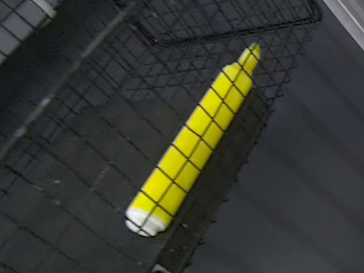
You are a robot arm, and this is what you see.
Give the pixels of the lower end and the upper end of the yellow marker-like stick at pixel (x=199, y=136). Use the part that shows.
(x=138, y=233) and (x=257, y=44)
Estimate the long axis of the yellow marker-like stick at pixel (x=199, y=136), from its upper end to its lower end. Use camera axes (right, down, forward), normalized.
[-0.45, 0.72, -0.53]
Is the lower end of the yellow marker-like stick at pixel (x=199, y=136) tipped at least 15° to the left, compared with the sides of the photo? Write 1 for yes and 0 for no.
1
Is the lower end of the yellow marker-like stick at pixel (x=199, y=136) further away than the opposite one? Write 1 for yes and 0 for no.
0
